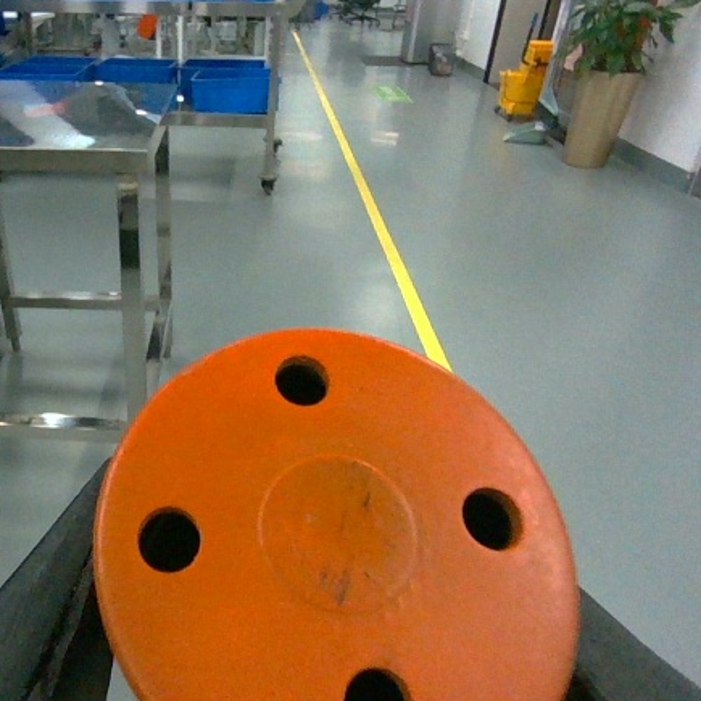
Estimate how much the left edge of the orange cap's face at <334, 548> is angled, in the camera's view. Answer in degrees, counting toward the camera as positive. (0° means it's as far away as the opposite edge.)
10

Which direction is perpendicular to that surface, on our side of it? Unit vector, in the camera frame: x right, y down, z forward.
[0.20, -0.22, -0.95]

